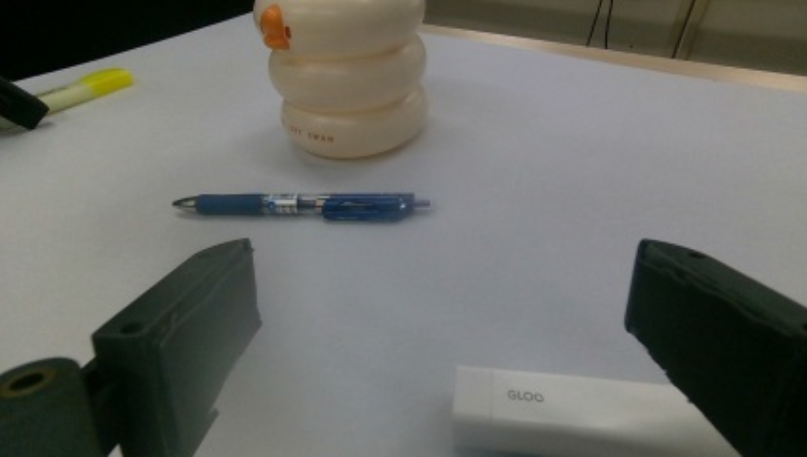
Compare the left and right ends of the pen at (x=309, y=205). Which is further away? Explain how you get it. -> Ends: right (x=429, y=207); left (x=174, y=203)
Axis, left to right (right, down, forward): x=0.99, y=0.02, z=-0.12
Result: Left
